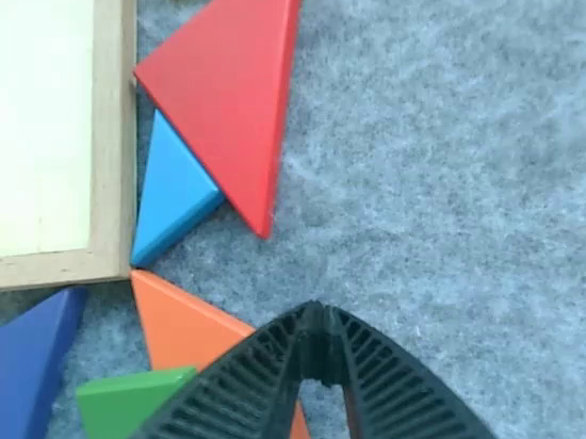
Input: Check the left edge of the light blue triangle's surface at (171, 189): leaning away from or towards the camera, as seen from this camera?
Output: Away
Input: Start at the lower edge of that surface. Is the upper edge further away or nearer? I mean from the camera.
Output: Further away
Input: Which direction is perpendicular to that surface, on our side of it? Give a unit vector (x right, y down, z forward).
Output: (-0.33, -0.16, -0.93)
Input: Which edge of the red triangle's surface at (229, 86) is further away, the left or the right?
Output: The left edge
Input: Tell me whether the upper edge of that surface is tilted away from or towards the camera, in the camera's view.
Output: Away
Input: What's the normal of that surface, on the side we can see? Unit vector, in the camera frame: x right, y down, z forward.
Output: (-0.27, -0.16, -0.95)
